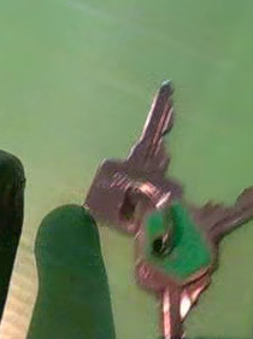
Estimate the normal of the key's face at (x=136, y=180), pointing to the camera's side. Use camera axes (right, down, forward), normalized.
(0.01, -0.42, -0.91)
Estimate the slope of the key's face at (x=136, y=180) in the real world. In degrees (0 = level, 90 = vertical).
3 degrees
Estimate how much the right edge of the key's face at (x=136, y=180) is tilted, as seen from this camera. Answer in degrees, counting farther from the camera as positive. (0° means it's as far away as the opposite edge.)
2
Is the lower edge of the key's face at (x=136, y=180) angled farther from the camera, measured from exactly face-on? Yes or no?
No
